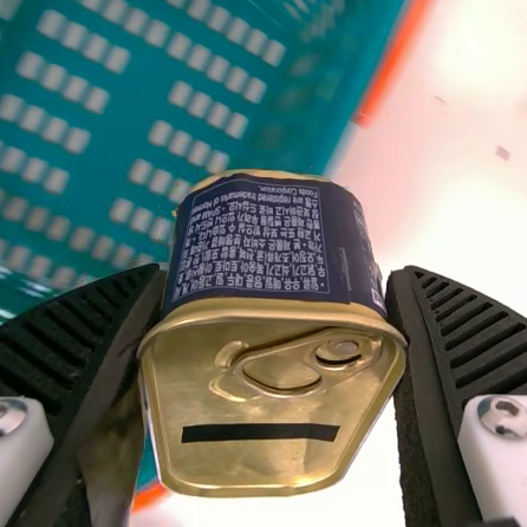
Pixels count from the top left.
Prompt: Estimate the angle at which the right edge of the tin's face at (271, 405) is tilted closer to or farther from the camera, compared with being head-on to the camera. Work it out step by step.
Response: Normal (right, down, forward): [0.02, 0.64, -0.77]
Result: 4 degrees farther from the camera.

